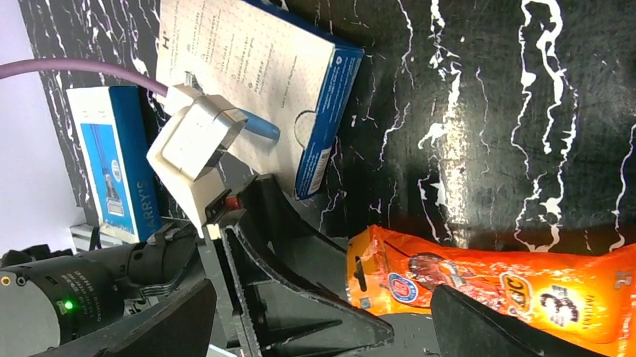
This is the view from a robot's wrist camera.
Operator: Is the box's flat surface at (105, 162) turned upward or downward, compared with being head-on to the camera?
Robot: downward
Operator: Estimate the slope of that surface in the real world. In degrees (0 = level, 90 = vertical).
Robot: 2°
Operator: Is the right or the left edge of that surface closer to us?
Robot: the right edge
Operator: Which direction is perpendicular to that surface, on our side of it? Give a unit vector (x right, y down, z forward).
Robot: [-0.65, 0.18, -0.74]
